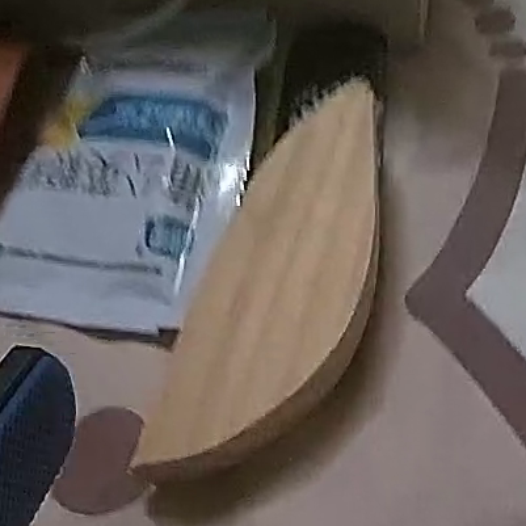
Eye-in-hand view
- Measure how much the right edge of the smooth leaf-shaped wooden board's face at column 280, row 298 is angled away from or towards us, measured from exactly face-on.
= towards by 11 degrees
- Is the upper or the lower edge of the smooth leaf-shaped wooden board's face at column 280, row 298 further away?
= upper
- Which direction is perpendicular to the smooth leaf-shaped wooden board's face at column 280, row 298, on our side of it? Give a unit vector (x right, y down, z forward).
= (-0.19, -0.48, -0.86)
